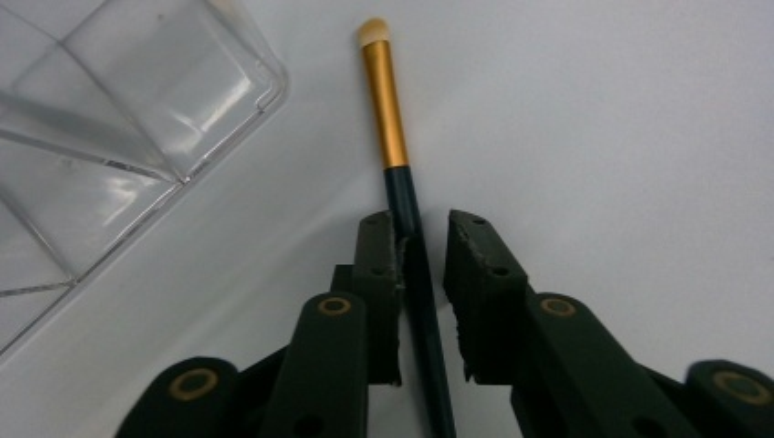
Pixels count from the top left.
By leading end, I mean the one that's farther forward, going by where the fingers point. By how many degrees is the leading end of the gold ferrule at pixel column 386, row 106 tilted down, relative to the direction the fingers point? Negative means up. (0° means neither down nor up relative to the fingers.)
-69

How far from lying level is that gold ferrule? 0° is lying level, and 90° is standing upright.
1°

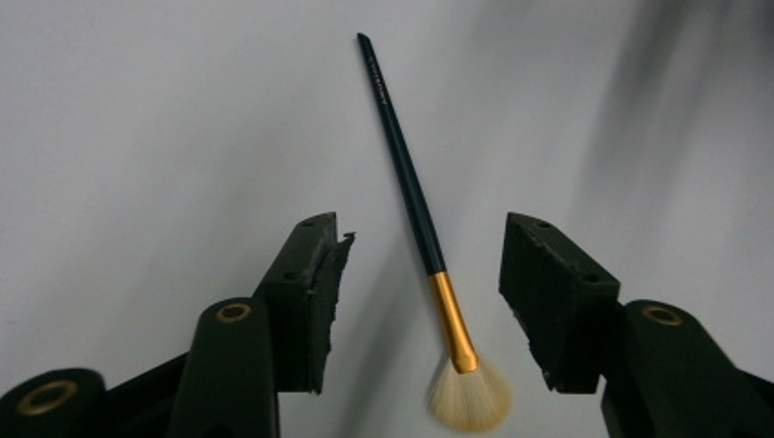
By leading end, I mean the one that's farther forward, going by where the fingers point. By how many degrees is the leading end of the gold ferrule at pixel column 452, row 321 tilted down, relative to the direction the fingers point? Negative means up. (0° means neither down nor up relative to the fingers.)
-59

